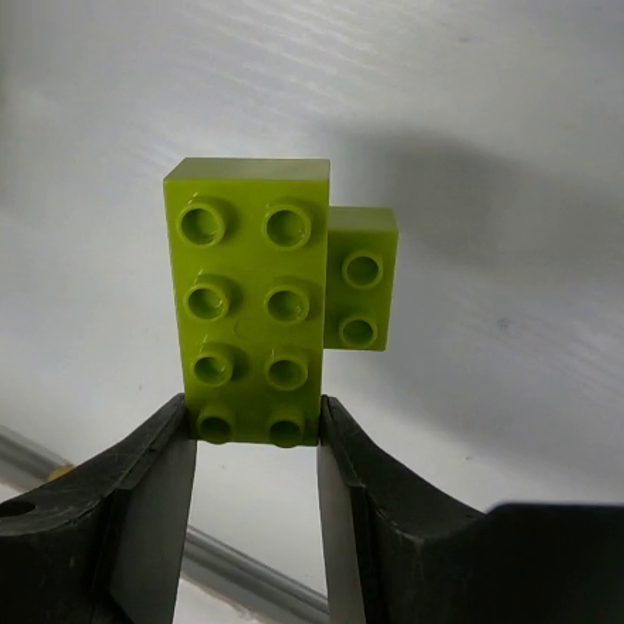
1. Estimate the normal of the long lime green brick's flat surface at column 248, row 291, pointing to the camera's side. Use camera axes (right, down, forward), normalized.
x=-0.03, y=0.44, z=-0.90
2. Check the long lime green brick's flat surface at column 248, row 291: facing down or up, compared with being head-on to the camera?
Down.
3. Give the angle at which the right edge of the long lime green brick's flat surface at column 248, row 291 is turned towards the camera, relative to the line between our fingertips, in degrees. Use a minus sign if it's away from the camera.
4
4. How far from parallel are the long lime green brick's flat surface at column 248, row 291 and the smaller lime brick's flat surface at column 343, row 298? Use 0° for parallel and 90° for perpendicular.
2 deg.
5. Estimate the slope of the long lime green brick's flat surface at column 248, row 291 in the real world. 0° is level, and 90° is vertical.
16 deg.
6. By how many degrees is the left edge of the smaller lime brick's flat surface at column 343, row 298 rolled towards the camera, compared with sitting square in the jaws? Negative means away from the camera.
-3
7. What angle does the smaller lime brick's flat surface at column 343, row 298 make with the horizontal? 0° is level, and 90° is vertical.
17 deg.
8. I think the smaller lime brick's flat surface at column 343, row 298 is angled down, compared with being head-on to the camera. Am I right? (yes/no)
Yes.
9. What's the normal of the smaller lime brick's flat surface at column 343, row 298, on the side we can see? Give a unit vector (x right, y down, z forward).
x=0.00, y=0.44, z=-0.90
